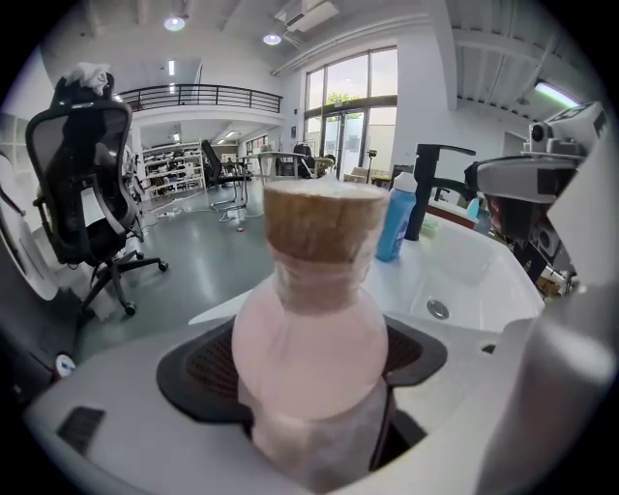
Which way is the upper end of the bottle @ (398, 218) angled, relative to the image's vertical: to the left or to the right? to the right
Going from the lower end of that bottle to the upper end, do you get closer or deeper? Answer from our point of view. closer
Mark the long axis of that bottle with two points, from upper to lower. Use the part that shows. (409, 172) and (383, 261)
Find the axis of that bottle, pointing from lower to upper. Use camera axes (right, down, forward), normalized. [0.08, -0.88, -0.47]
